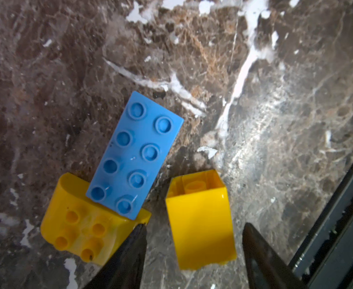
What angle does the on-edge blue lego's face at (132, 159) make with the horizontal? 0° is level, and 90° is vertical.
1 degree

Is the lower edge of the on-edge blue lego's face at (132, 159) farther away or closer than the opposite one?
farther away

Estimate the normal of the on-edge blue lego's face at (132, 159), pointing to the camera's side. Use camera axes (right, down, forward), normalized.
(-0.05, 0.15, -0.99)

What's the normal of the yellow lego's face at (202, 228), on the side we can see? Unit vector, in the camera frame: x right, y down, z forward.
(-0.09, 0.12, -0.99)

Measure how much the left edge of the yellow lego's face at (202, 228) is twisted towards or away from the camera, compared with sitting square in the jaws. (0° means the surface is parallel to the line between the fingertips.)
0 degrees

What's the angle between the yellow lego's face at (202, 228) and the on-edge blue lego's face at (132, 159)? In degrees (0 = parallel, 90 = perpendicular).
2 degrees

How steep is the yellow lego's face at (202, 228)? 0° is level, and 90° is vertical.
1 degree

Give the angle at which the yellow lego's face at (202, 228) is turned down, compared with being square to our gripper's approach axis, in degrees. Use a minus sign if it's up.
-21

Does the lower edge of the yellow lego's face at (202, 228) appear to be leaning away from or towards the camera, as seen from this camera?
away from the camera

